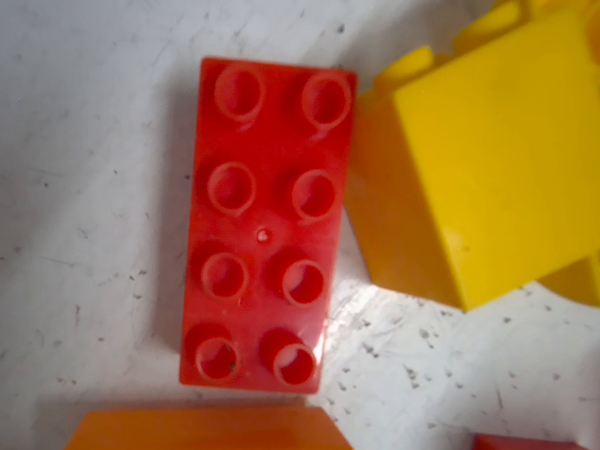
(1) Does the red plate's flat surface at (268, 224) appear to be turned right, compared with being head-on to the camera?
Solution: Yes.
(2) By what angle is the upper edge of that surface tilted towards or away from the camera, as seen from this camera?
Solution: 2 degrees away.
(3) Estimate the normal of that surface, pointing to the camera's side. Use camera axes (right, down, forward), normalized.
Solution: (0.27, -0.03, -0.96)
